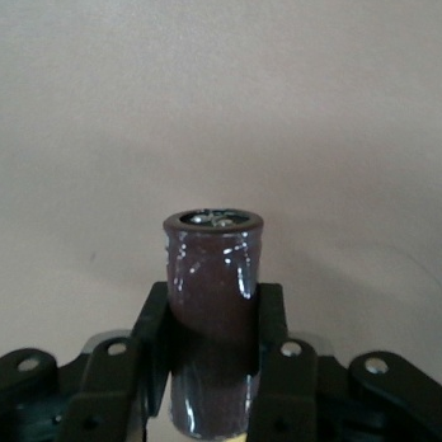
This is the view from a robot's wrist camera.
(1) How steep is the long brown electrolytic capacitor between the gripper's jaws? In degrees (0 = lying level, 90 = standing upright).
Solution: 1°
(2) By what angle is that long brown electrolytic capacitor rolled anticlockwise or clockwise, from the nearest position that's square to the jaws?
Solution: clockwise by 3°
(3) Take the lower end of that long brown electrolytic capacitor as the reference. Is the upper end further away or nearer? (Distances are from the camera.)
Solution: nearer
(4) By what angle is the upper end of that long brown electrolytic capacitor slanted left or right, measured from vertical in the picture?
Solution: right by 1°
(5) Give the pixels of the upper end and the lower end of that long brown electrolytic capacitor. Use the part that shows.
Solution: (x=215, y=210) and (x=210, y=439)
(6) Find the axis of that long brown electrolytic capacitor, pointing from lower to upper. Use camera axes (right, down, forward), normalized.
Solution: [0.02, -0.98, -0.22]
